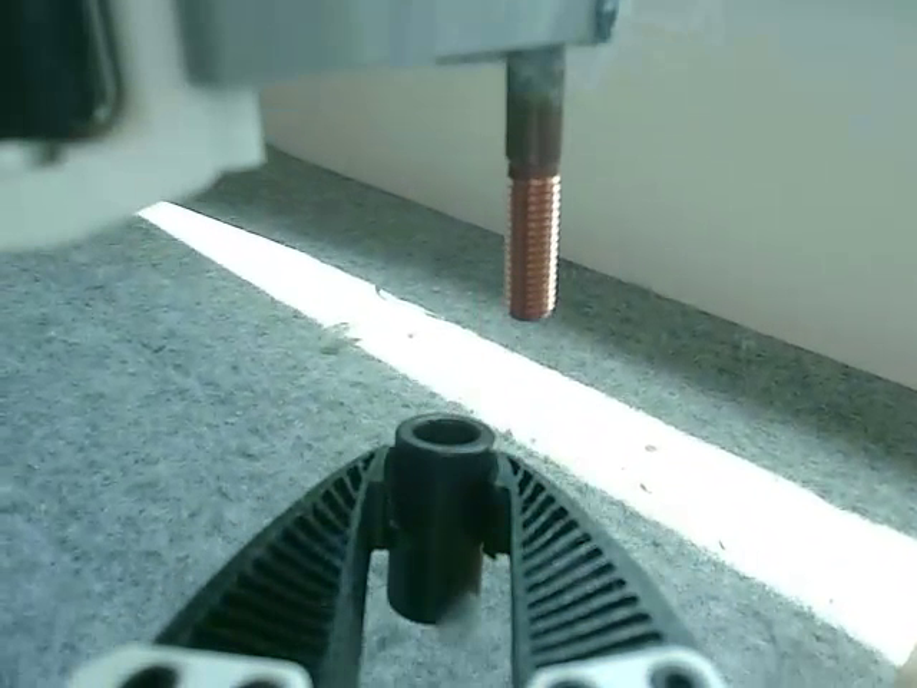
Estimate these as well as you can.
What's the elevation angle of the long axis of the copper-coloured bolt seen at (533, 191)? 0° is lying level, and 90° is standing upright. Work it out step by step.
Ends: lower (534, 320); upper (532, 48)
Axis, upper to lower (right, down, forward): (0.06, 0.92, 0.39)
Up: (0.10, -0.84, -0.54)
Result: 77 degrees
